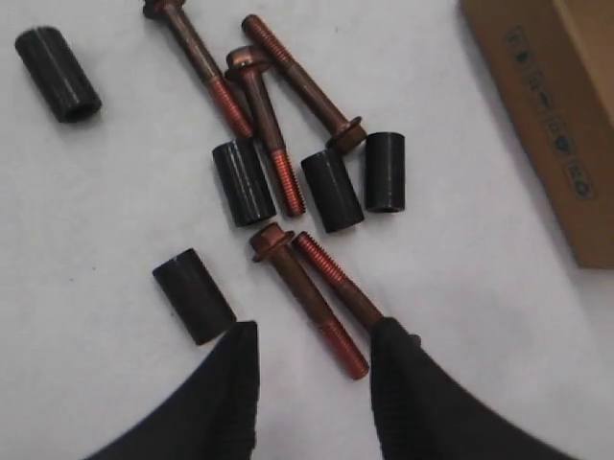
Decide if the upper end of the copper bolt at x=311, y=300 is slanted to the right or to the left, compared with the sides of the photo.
to the left
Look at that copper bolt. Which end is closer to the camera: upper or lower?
the upper end
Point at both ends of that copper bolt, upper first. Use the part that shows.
x=262, y=229 and x=364, y=376
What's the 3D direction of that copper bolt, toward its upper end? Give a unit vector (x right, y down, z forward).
(-0.56, -0.82, -0.13)
